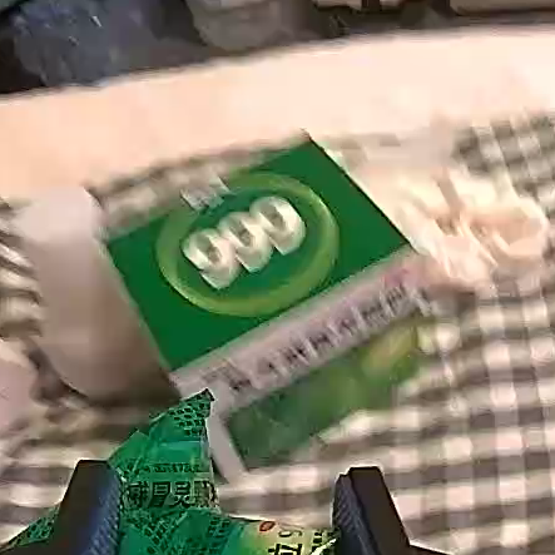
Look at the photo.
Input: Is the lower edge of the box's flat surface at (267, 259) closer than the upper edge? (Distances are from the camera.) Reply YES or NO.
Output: YES
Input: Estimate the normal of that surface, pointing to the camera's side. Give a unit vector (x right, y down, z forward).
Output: (-0.16, -0.61, -0.78)
